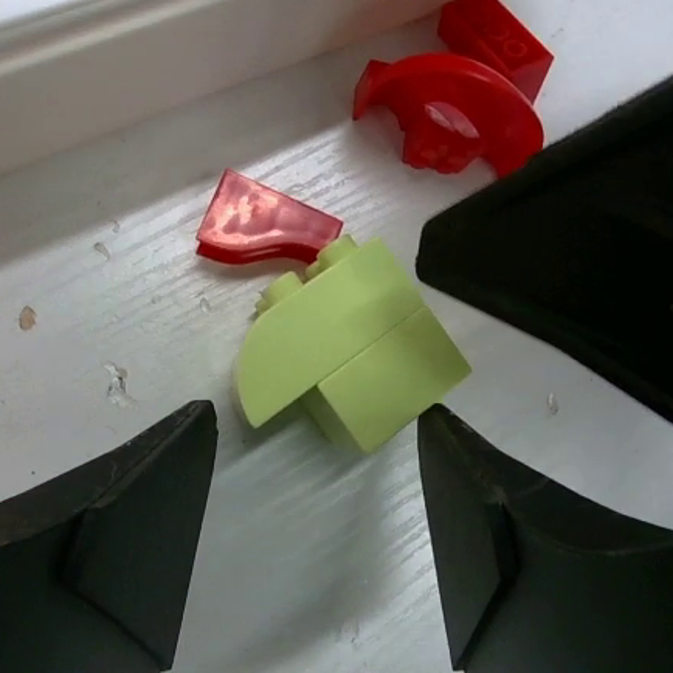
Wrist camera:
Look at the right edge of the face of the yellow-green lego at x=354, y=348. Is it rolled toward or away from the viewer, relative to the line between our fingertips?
away from the viewer
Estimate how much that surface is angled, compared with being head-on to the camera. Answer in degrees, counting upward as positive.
4
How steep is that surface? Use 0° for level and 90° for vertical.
2°
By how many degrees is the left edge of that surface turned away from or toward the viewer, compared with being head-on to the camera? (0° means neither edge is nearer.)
toward the viewer by 12°
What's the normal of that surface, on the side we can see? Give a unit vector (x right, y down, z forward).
x=0.18, y=-0.10, z=-0.98
